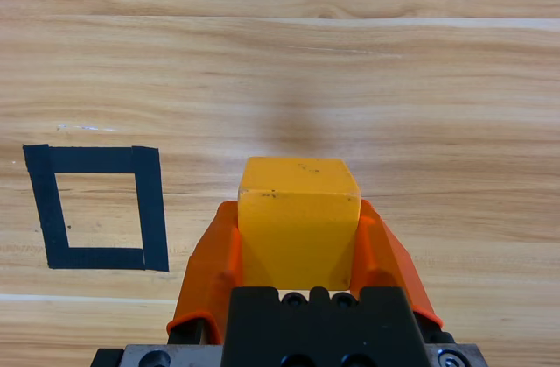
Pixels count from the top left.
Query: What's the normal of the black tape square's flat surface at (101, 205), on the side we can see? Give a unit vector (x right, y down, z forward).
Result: x=-0.03, y=0.28, z=-0.96
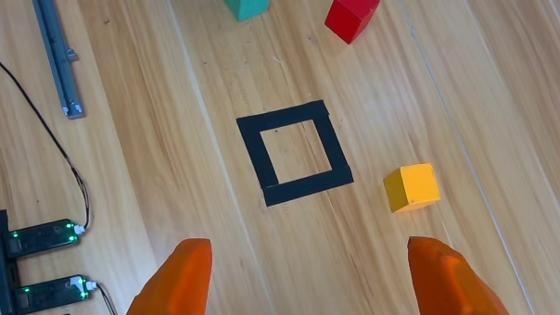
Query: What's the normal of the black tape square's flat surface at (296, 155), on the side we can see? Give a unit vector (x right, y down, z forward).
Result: x=0.17, y=-0.38, z=-0.91
